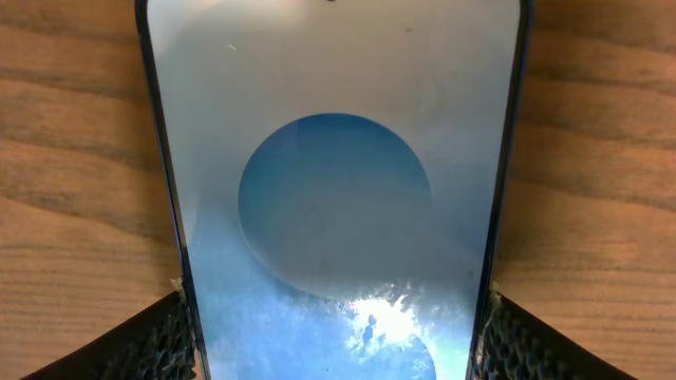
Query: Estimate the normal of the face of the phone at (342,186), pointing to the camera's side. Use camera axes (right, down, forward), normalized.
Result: (0.00, 0.33, -0.94)
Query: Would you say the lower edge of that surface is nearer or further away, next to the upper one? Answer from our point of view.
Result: Further away
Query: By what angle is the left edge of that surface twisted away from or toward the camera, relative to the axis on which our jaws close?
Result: 0 deg
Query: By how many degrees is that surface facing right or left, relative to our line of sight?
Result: Right by 1 deg
